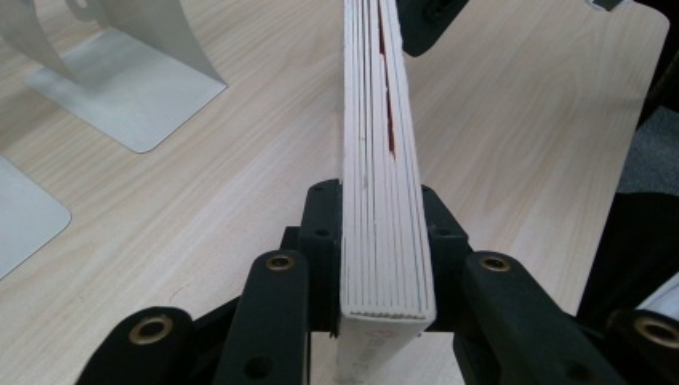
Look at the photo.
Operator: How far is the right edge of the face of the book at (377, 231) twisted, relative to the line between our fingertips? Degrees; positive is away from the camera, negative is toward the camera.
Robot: 1
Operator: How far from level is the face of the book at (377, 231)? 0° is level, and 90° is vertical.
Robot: 2°
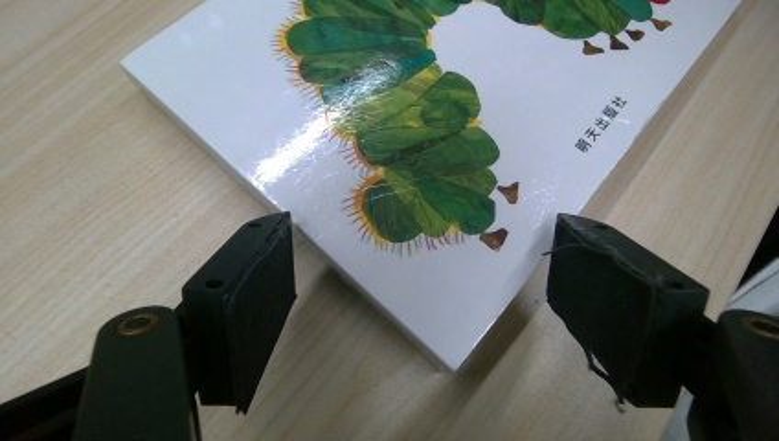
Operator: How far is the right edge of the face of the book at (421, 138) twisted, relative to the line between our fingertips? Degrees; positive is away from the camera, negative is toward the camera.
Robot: 3
